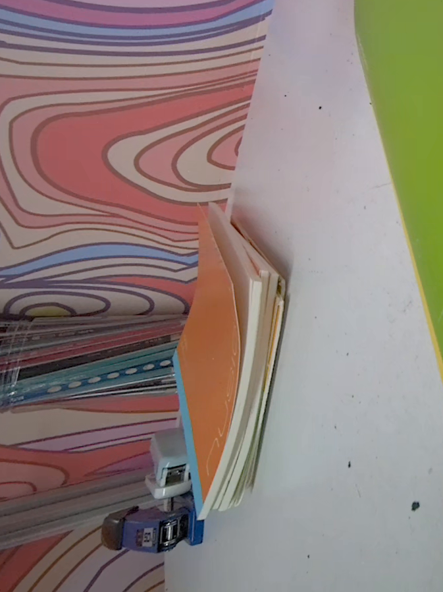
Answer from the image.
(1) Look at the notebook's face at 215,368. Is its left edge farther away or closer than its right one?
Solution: farther away
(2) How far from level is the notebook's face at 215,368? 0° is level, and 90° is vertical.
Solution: 2°
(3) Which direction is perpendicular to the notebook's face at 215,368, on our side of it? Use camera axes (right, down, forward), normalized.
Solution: x=-0.98, y=-0.05, z=-0.20
